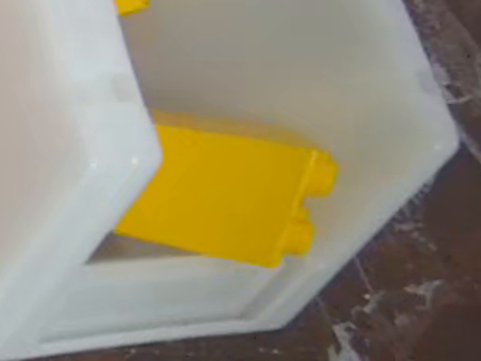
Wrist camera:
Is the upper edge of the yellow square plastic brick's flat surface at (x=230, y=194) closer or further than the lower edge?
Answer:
Closer.
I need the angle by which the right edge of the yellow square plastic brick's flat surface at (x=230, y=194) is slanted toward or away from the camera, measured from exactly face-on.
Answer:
1° away.
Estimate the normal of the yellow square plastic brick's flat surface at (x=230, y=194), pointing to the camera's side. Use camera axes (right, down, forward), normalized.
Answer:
x=0.02, y=0.14, z=-0.99
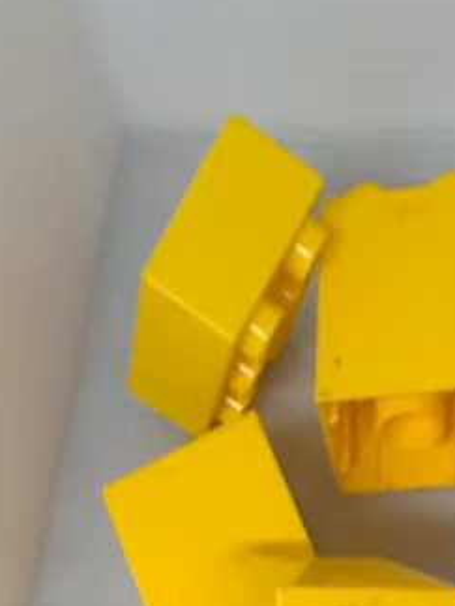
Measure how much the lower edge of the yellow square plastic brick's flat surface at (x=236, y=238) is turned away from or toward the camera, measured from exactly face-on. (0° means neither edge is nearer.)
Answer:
28° toward.
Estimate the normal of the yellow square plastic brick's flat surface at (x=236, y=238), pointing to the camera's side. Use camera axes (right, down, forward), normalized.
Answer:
x=0.10, y=-0.43, z=-0.90
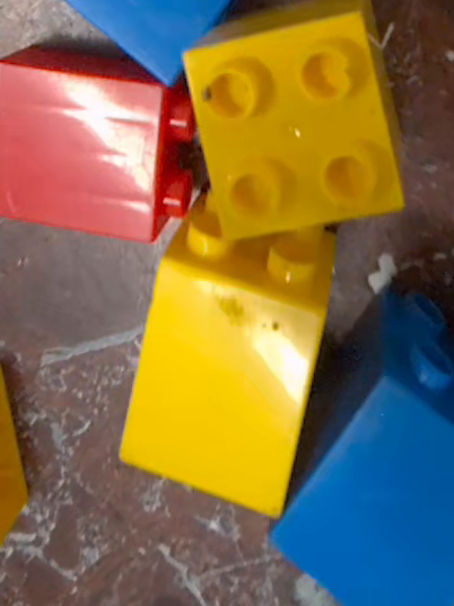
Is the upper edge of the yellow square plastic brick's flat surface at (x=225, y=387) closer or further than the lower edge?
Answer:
Closer.
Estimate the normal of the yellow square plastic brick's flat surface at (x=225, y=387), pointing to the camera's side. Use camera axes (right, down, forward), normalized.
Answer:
x=-0.20, y=0.44, z=-0.87
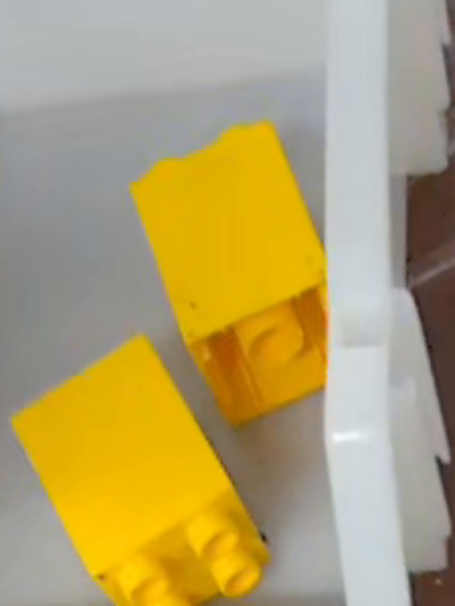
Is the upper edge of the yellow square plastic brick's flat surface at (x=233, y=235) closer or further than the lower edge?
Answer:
Further.
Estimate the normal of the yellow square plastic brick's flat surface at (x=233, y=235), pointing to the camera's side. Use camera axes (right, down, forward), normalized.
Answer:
x=-0.29, y=-0.54, z=-0.79
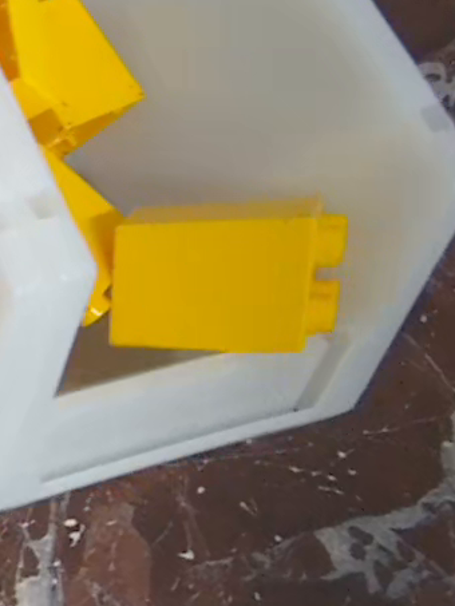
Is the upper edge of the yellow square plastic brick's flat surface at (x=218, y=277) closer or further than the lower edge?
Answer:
Closer.
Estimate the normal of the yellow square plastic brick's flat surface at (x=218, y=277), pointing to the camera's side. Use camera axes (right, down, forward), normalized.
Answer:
x=-0.09, y=0.17, z=-0.98
